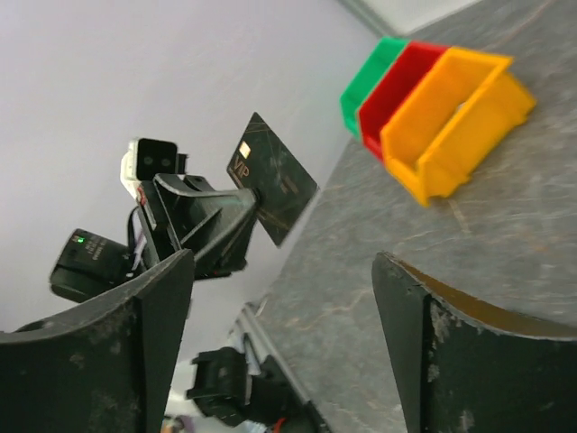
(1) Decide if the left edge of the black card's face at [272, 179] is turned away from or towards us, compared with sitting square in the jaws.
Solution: away from us
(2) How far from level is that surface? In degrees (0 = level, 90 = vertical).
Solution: 33 degrees
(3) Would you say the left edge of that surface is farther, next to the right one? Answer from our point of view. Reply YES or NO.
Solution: YES
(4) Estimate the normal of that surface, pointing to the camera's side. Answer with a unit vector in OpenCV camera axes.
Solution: x=-0.70, y=0.01, z=-0.72
